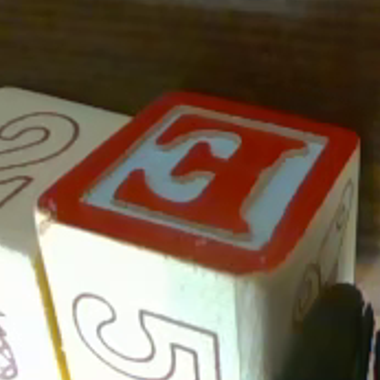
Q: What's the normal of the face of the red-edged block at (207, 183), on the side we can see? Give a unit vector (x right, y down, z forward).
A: [-0.11, -0.74, -0.67]
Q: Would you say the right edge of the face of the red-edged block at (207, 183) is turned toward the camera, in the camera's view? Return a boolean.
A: true
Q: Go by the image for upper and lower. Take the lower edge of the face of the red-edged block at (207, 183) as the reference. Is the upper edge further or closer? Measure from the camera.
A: further
